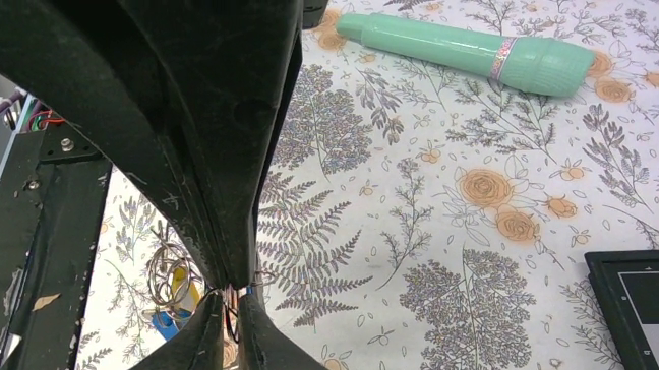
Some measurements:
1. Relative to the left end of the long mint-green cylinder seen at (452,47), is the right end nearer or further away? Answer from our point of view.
nearer
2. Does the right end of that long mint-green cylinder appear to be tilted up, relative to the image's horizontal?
no
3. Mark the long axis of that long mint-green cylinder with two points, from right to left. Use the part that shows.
(584,79) and (338,20)
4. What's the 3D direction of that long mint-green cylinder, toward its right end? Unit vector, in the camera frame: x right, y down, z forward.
[0.83, 0.40, -0.38]
